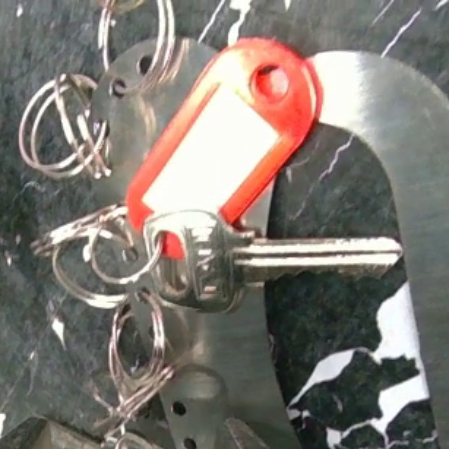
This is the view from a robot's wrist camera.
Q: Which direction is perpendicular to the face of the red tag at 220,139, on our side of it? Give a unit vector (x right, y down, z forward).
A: [-0.31, 0.25, -0.92]
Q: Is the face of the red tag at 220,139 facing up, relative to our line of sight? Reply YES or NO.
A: NO
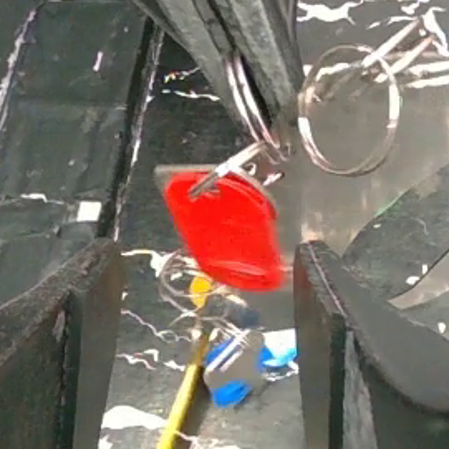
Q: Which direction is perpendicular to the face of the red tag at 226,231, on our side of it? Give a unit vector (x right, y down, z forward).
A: [-0.33, 0.66, -0.67]
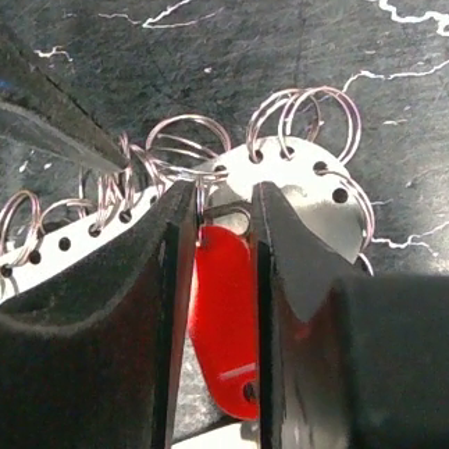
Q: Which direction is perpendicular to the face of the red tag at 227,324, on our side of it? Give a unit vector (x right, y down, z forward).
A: [-0.29, -0.01, -0.96]
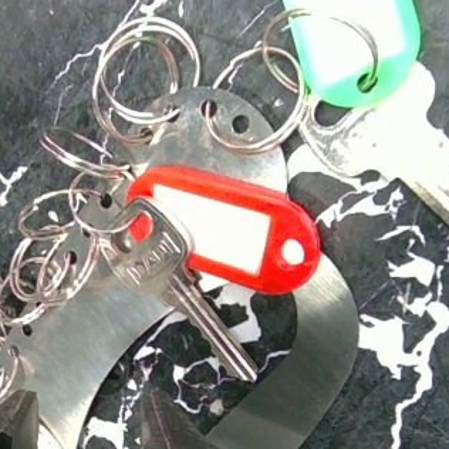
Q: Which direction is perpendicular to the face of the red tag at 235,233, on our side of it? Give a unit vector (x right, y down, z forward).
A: [-0.41, 0.14, -0.90]
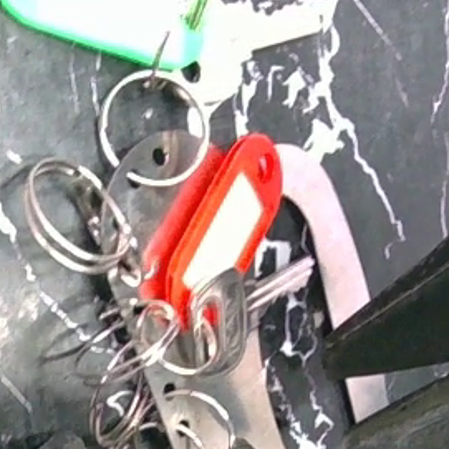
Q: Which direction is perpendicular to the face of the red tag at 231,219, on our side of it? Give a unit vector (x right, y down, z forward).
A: [0.77, 0.05, -0.64]
